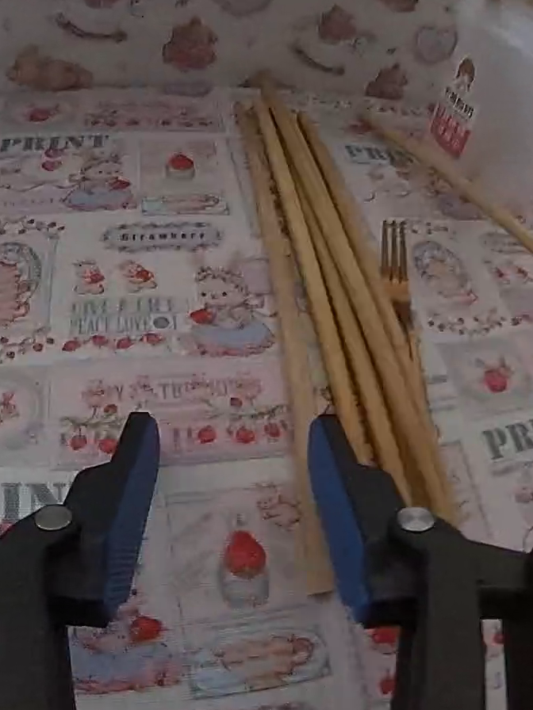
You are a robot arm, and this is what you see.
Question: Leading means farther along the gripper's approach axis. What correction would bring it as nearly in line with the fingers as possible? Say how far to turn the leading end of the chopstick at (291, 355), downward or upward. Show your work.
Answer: Ends: upper (253, 117); lower (319, 594)
Axis, lower to upper (right, down, forward): (-0.09, -0.84, 0.53)
Fingers: (-0.09, -0.37, 0.93)
Result: turn it 36 degrees downward

